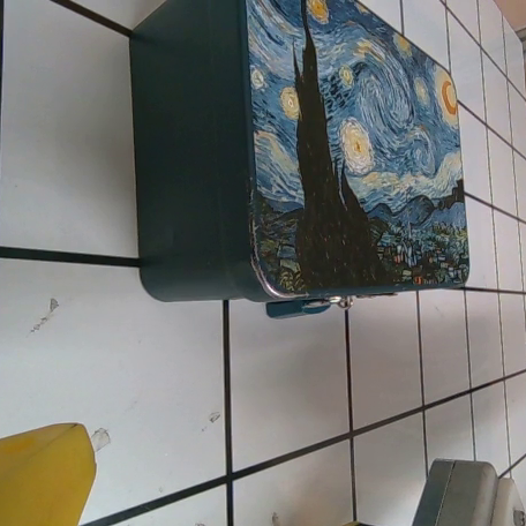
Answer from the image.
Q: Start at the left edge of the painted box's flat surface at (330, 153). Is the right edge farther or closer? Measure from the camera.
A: farther
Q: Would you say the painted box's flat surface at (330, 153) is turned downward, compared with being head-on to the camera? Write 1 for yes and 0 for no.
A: 0
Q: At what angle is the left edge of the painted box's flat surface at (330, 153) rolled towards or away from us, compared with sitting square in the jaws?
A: 49° towards
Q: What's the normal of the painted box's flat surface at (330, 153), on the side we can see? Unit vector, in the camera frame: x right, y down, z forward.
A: [0.68, -0.10, -0.73]
